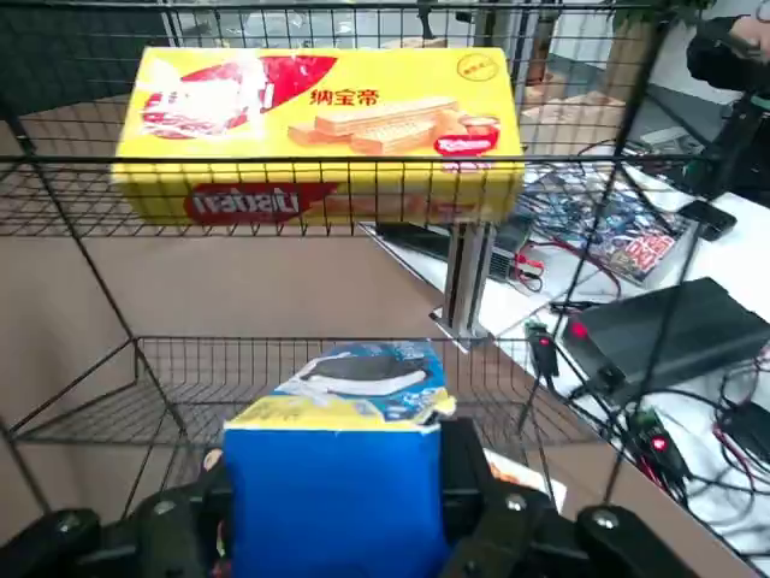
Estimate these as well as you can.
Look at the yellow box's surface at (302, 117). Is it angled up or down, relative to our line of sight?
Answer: up
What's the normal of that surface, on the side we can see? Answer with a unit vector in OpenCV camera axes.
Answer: (0.00, -0.45, -0.89)
